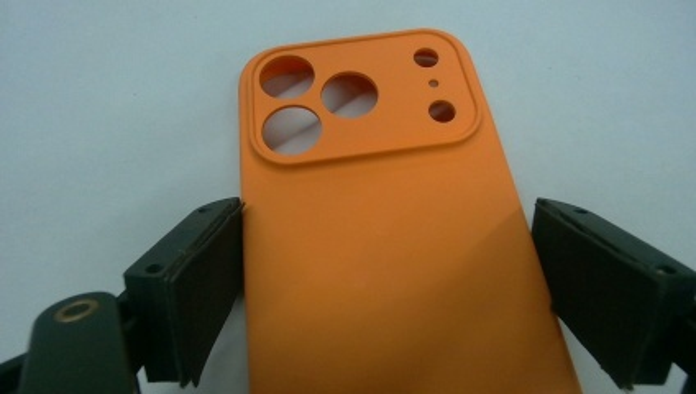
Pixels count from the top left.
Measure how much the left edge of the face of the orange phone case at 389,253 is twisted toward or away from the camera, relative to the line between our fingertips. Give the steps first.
Normal (right, down, forward): [-0.02, -0.25, -0.97]
Line between the fingertips: [1.00, 0.00, 0.00]
Result: Away from the camera by 1 degree

